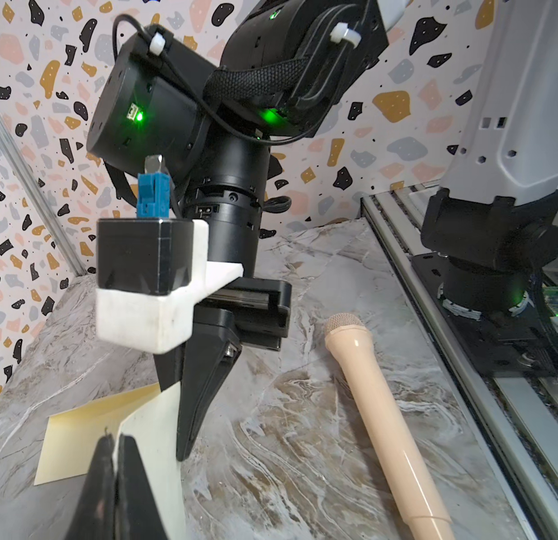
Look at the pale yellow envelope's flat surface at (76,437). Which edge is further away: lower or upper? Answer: the upper edge
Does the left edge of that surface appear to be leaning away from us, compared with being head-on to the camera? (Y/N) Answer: Y
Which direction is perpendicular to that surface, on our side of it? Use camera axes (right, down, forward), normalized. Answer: x=-0.14, y=-0.79, z=-0.60
